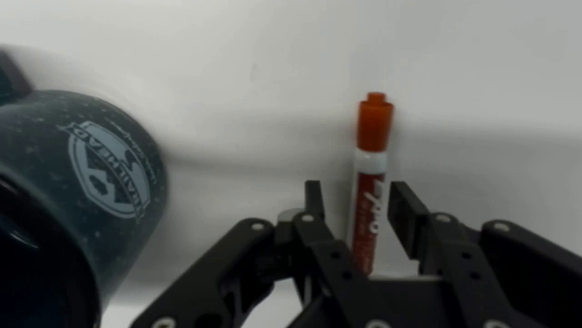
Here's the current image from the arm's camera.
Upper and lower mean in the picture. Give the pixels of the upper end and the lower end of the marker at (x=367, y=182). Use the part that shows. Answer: (x=377, y=92) and (x=358, y=273)
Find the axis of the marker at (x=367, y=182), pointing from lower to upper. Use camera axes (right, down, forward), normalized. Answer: [0.04, -0.96, -0.26]
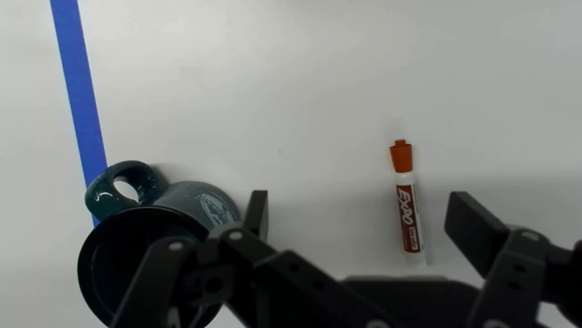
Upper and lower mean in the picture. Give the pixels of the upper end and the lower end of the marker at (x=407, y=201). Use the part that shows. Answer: (x=399, y=139) and (x=416, y=265)
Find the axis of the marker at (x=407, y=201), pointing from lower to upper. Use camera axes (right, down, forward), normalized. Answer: [-0.18, -0.97, -0.14]
